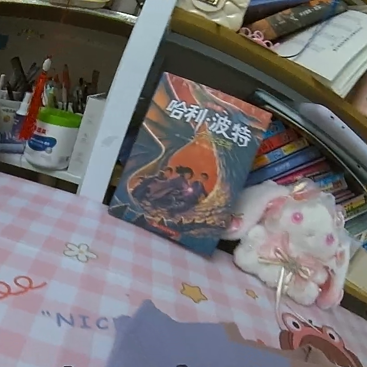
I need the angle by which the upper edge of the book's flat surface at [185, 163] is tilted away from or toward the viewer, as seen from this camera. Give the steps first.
Normal (right, down, forward): [-0.07, -0.05, -1.00]
Result: away from the viewer by 6 degrees
